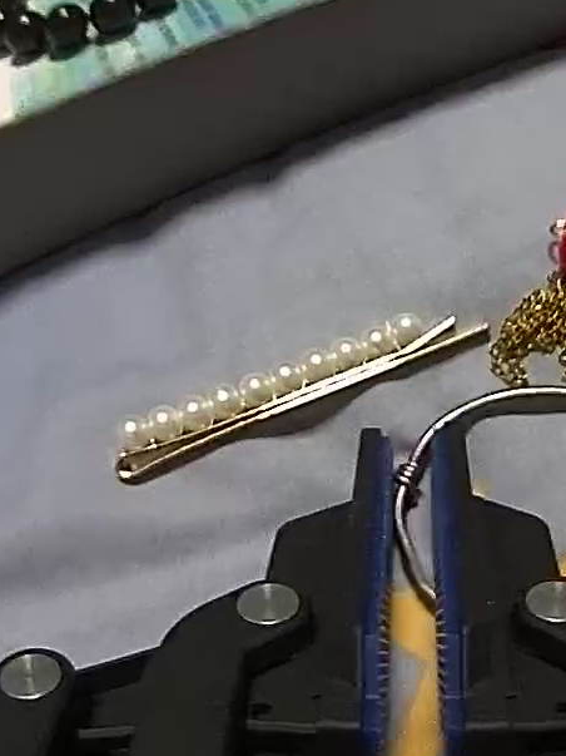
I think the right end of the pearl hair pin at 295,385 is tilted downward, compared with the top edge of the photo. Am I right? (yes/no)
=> no
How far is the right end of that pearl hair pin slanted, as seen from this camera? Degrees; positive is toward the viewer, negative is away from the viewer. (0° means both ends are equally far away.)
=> -3
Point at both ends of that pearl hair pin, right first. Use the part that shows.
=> 479,309 and 110,457
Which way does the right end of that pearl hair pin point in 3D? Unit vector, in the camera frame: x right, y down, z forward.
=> x=0.93, y=-0.37, z=0.04
